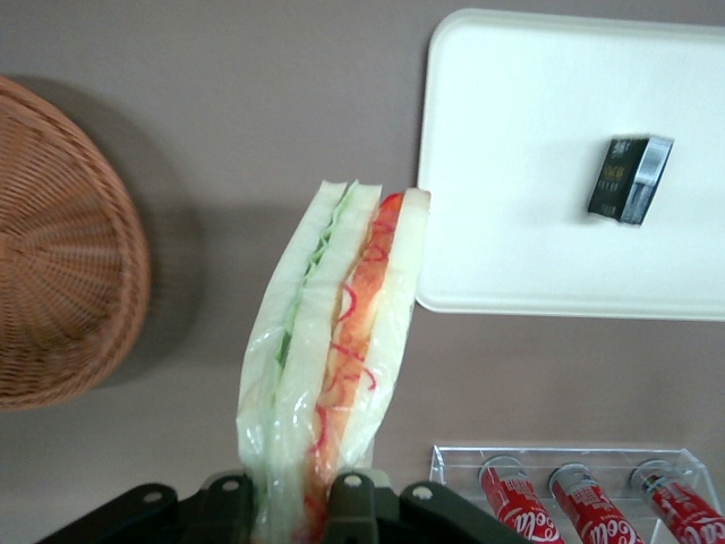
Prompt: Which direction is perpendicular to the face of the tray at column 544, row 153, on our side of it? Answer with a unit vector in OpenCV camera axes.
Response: [0.04, 0.28, -0.96]

